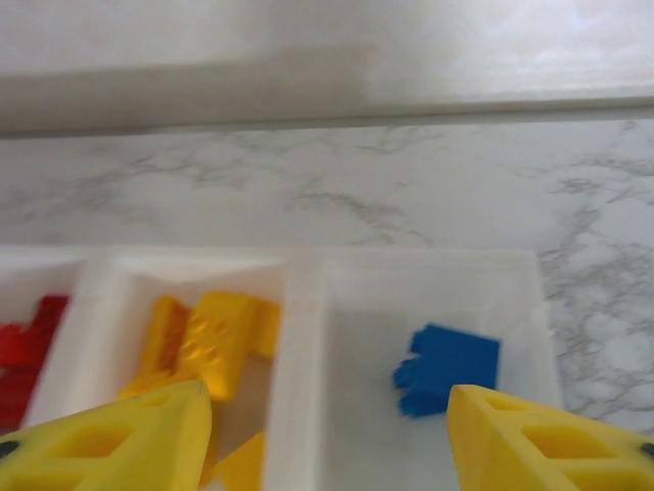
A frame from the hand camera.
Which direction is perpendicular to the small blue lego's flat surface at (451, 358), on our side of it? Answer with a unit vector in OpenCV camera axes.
(-0.12, -0.39, -0.91)
